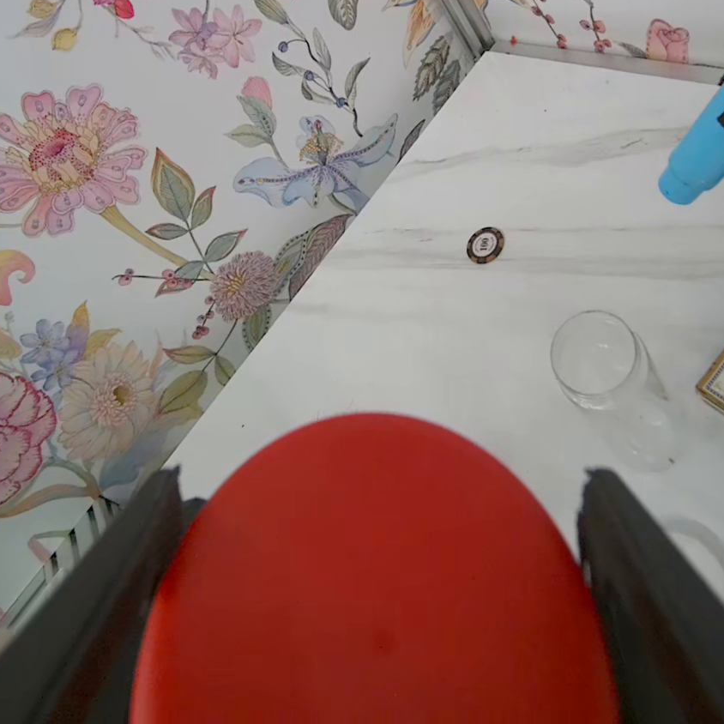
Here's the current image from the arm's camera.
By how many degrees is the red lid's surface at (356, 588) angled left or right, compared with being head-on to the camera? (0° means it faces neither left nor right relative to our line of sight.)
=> 2° left.
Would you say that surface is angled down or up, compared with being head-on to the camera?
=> Up.
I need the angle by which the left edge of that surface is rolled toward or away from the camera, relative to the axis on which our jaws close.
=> 0°.
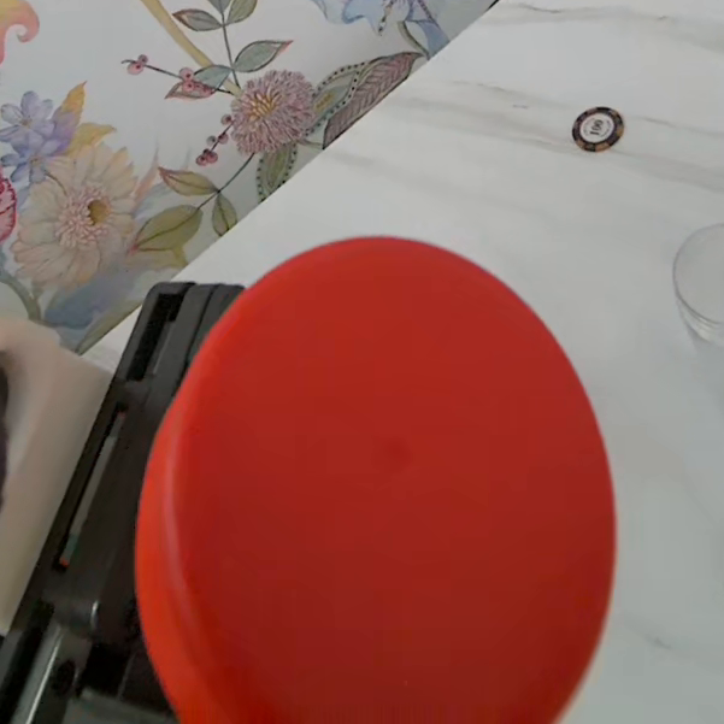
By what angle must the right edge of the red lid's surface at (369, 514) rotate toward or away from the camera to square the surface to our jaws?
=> Turn it 9° toward the camera.
